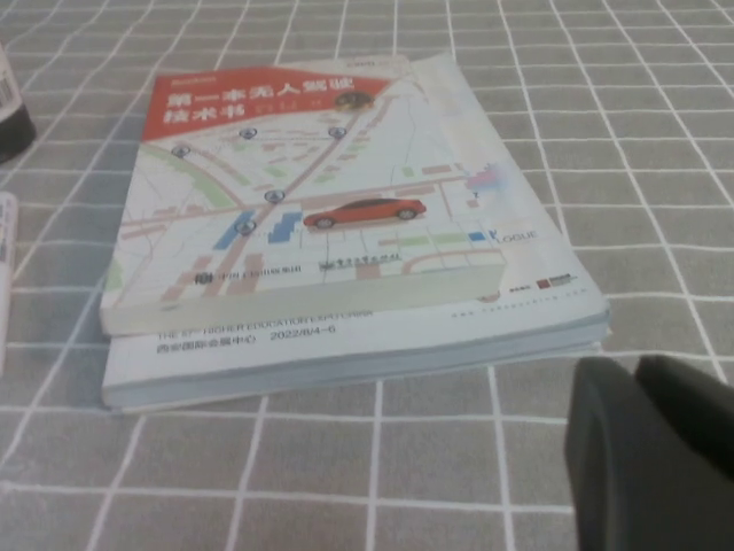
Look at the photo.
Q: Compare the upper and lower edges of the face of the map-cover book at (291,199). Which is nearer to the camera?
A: lower
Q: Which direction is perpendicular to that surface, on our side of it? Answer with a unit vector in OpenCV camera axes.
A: x=-0.03, y=-0.77, z=-0.64
